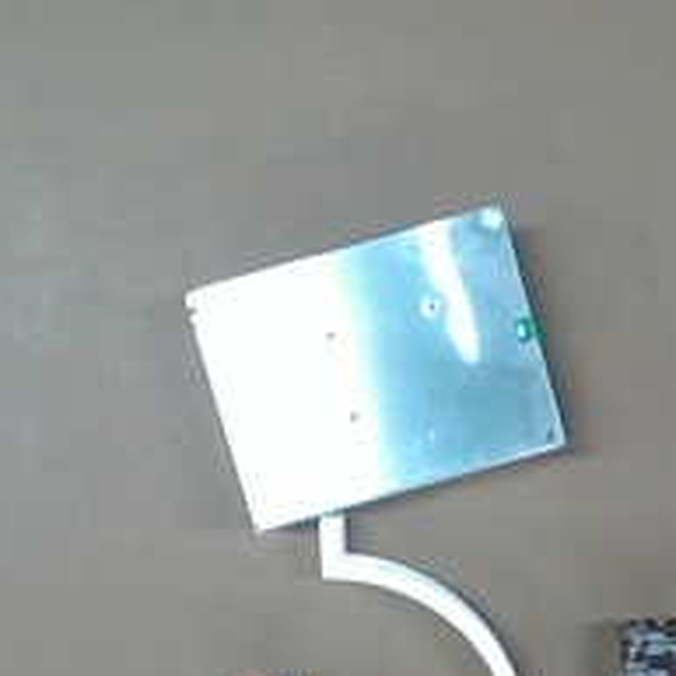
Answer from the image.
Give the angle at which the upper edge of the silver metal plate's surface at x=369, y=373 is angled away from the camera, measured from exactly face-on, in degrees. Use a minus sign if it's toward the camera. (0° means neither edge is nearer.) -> 1
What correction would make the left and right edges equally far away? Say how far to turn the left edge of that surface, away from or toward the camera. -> Turn it toward the camera by 3 deg.
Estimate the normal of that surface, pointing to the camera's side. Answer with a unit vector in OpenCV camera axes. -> [-0.07, -0.05, -1.00]
